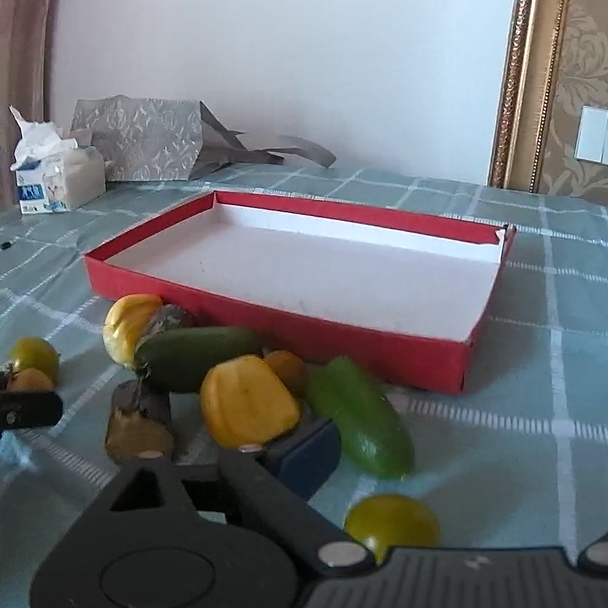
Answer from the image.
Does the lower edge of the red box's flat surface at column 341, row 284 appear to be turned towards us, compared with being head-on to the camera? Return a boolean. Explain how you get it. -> Normal (right, down, forward): [-0.07, -0.86, -0.51]
Result: true
